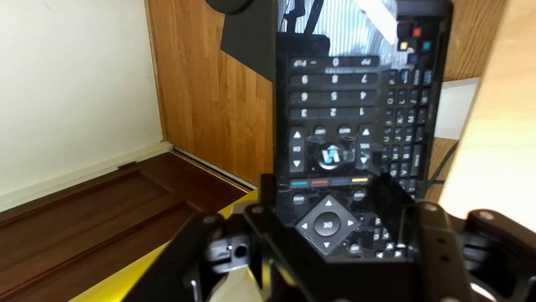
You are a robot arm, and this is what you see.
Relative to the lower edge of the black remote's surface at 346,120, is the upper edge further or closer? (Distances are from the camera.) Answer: closer
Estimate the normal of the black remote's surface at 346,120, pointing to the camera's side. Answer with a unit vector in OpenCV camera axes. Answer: (0.07, 0.23, -0.97)
